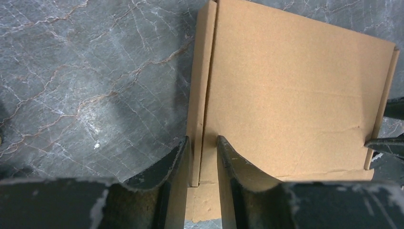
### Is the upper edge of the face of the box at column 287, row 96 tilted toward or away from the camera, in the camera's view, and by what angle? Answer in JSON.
{"direction": "toward", "degrees": 8}

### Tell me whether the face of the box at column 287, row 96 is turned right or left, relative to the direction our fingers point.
Right.

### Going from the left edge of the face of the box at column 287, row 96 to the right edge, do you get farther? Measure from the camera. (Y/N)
Y

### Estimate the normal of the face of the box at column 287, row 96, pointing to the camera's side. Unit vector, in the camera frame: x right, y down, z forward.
(0.33, 0.17, -0.93)

